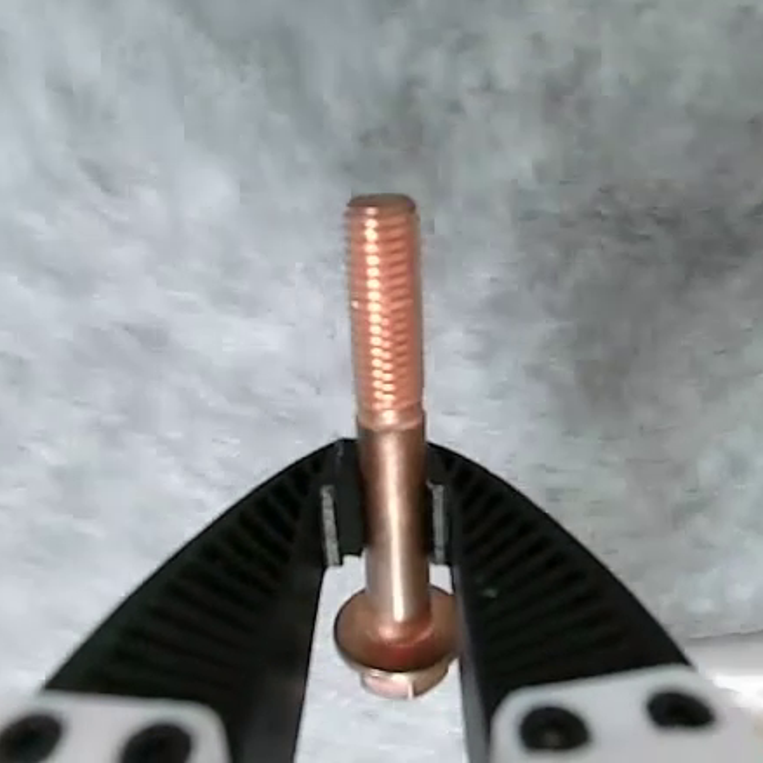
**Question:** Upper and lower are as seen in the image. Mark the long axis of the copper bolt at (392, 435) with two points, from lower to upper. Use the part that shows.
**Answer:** (402, 698) and (382, 195)

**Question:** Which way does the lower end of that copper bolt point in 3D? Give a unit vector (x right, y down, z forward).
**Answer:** (0.04, 0.93, 0.36)

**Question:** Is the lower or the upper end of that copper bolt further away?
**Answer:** the lower end

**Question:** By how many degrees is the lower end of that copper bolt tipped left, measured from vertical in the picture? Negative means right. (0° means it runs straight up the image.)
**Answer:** -2

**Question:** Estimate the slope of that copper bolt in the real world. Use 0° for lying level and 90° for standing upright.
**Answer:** 12 degrees

